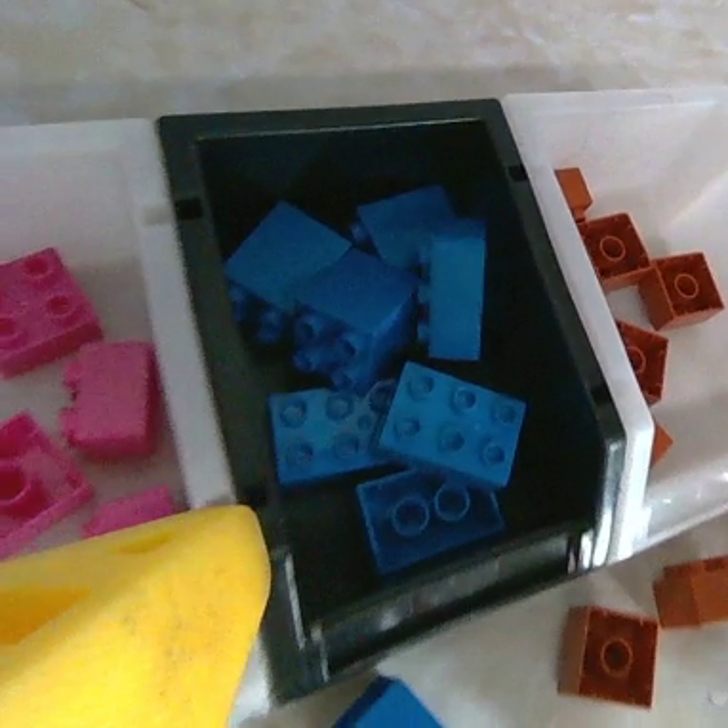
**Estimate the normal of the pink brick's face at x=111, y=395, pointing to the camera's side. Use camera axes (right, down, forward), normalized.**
x=0.07, y=-0.29, z=-0.96

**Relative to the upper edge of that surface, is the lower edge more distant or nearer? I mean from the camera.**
nearer

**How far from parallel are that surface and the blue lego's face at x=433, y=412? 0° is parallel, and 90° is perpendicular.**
5°

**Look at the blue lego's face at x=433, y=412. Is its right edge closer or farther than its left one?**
farther

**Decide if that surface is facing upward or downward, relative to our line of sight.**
up

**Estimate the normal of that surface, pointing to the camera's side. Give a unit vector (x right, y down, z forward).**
x=0.16, y=-0.25, z=-0.95

